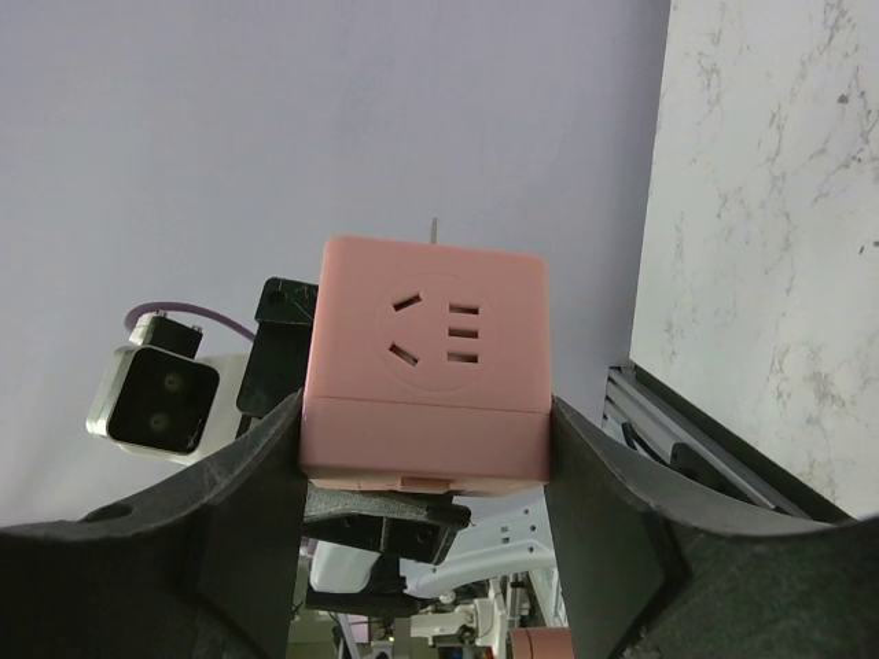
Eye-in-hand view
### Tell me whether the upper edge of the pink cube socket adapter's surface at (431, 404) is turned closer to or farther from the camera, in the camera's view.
Farther

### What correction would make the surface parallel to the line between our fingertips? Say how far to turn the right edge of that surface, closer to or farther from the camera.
Turn it closer to the camera by 4°

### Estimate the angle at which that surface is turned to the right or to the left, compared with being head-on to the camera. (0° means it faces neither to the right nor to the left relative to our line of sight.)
Right by 3°

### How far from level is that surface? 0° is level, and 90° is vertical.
90°

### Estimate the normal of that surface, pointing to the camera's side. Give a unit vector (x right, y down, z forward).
[0.07, -0.32, -0.94]

